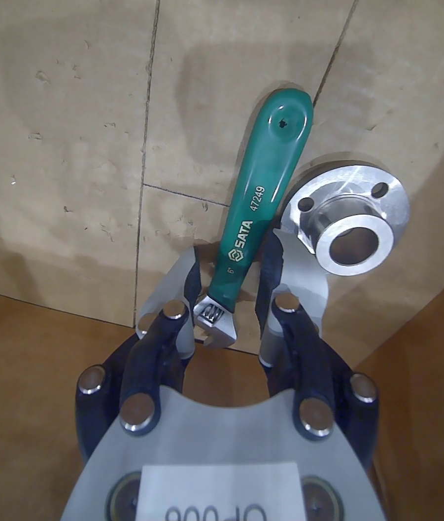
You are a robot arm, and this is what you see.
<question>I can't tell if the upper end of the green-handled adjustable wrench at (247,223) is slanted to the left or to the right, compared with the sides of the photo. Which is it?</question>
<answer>right</answer>
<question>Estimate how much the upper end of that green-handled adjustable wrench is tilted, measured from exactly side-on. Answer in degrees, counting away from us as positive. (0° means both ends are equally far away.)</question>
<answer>-35</answer>
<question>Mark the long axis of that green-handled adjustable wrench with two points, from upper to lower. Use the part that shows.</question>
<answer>(296,89) and (202,343)</answer>
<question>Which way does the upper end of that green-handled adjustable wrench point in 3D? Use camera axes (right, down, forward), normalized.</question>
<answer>(0.26, -0.76, -0.59)</answer>
